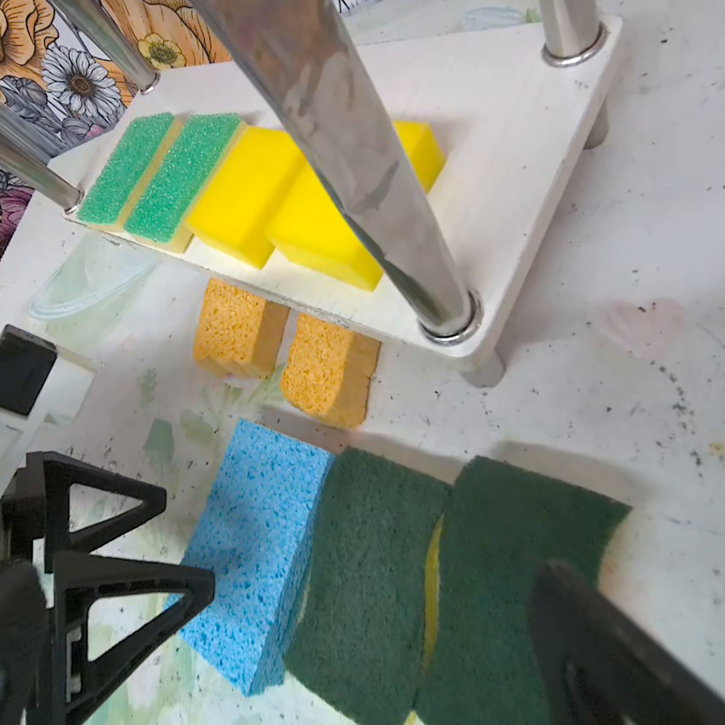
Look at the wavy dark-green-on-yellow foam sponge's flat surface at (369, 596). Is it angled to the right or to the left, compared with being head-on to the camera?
Left
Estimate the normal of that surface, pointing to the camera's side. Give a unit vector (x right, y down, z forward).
(-0.39, -0.37, -0.84)
